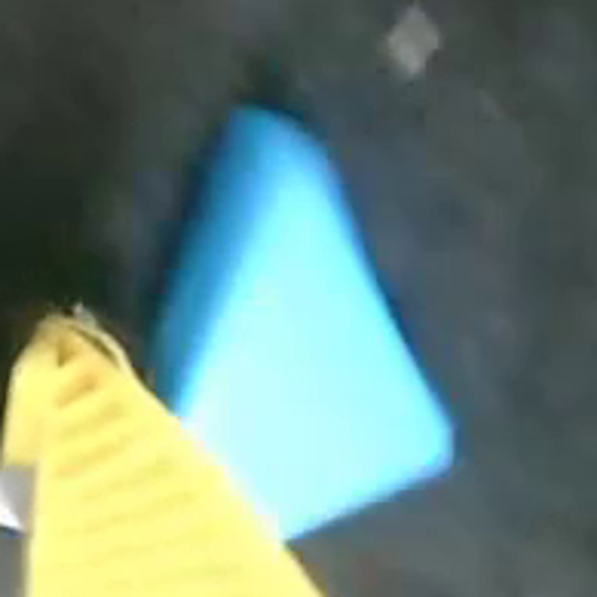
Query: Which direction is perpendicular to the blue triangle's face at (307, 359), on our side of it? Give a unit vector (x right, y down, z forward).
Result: x=0.36, y=0.50, z=-0.79
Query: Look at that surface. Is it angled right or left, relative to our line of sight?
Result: right
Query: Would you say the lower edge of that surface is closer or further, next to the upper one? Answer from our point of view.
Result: further
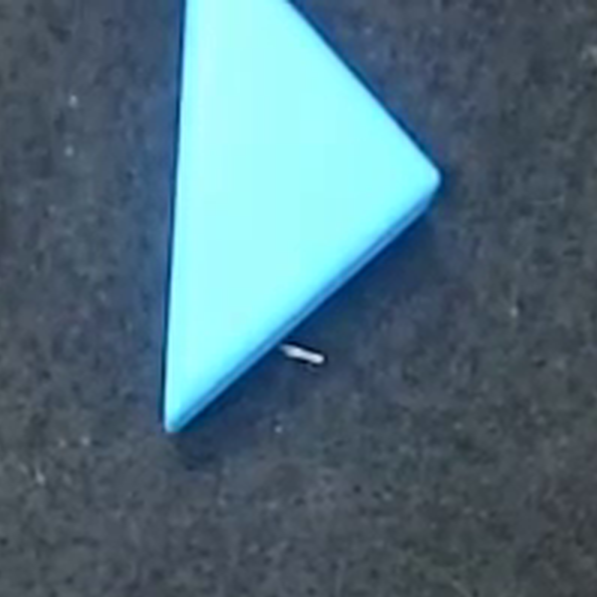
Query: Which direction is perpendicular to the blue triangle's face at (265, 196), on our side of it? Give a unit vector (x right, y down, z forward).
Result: x=0.06, y=-0.20, z=-0.98
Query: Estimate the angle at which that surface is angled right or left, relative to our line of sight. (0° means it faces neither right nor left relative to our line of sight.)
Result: right by 2 deg
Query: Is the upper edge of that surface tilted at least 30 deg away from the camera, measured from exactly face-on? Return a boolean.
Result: false
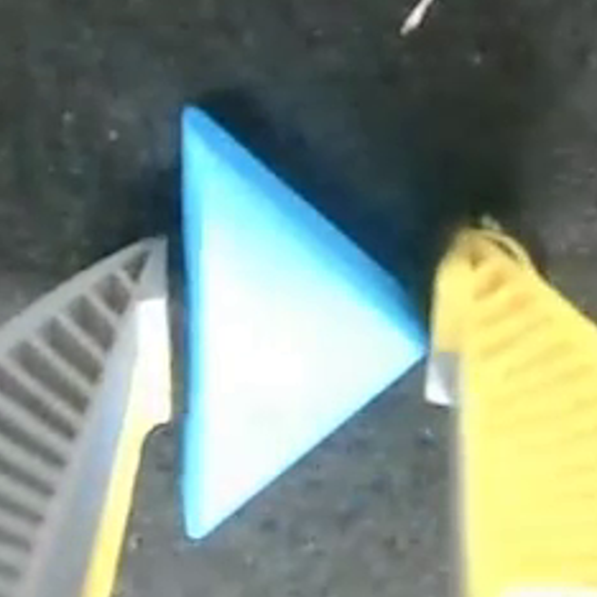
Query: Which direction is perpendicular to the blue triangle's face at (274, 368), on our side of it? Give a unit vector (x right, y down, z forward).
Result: x=0.11, y=0.51, z=-0.85
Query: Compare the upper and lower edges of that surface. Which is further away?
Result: the lower edge
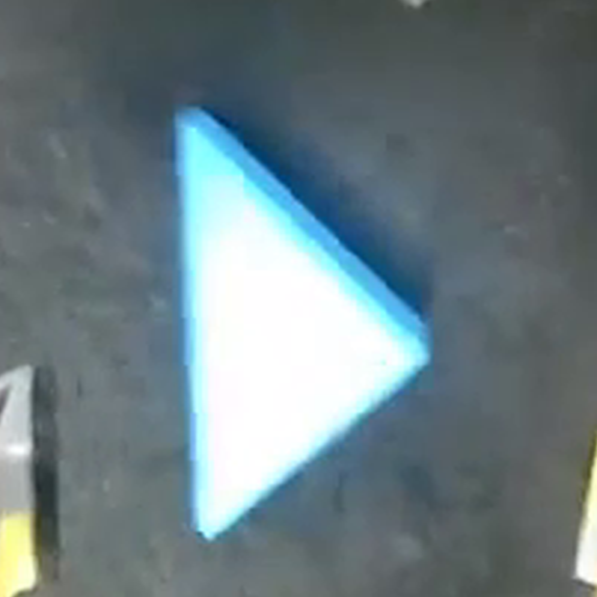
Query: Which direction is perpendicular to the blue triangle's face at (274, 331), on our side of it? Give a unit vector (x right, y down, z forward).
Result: x=-0.16, y=0.39, z=-0.91
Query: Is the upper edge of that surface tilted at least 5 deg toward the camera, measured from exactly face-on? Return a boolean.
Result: true
